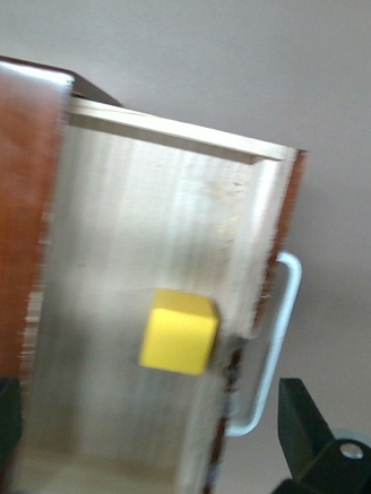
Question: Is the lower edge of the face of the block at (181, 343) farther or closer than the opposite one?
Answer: farther

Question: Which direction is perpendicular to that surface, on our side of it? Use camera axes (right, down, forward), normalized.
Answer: x=0.05, y=0.22, z=-0.97

